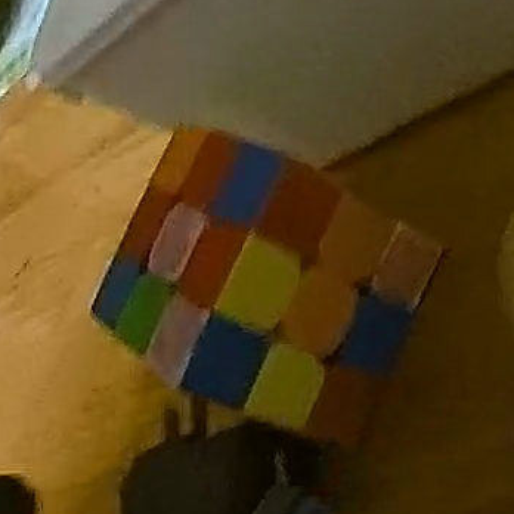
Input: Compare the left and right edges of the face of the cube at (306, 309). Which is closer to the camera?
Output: Left.
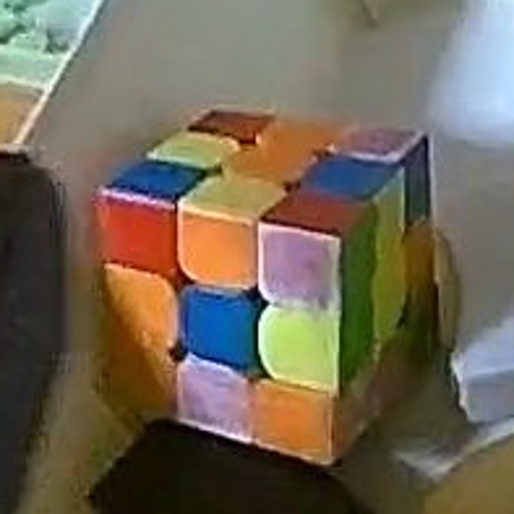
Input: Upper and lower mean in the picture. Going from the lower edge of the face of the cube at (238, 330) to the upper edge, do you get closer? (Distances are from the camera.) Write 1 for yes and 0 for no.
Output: 1
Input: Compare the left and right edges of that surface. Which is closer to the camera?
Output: Right.
